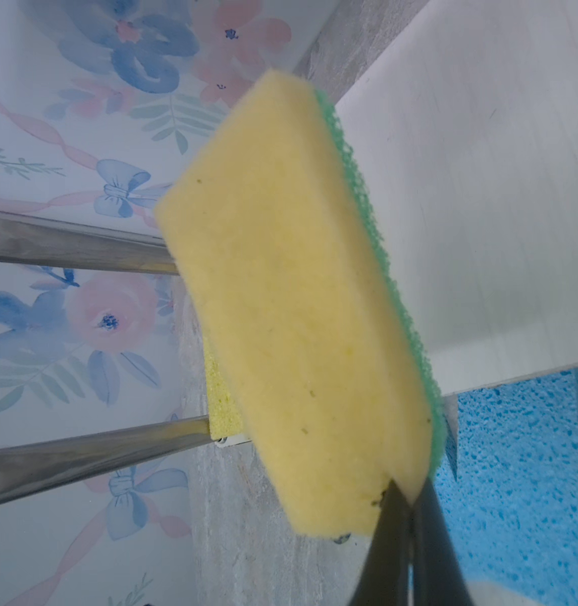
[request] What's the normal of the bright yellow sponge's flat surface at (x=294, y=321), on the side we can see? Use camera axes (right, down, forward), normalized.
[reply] [-0.74, 0.19, -0.65]
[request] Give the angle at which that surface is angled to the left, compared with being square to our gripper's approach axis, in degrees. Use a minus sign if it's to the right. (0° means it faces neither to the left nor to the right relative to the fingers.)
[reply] 30
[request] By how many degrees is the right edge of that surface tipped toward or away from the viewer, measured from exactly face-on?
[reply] toward the viewer by 48 degrees
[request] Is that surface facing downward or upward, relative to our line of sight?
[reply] downward
